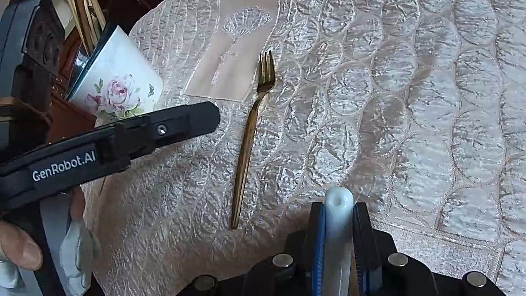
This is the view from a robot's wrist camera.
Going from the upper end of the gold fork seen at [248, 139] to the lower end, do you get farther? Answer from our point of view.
no
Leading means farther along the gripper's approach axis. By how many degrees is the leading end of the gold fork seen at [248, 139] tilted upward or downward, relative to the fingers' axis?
52 degrees upward
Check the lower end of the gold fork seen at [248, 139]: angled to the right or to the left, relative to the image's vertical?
to the left
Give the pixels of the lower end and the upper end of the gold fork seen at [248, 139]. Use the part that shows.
[231, 228] and [273, 51]
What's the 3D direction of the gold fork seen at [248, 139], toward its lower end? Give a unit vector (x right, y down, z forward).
(-0.20, 0.92, -0.34)
